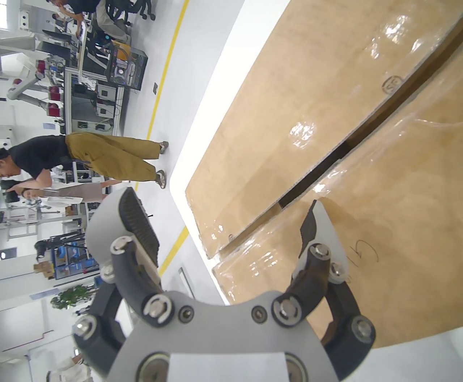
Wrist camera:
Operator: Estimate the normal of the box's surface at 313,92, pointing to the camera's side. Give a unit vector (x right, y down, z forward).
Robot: x=-0.76, y=0.09, z=-0.65
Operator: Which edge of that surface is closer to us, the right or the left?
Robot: Right
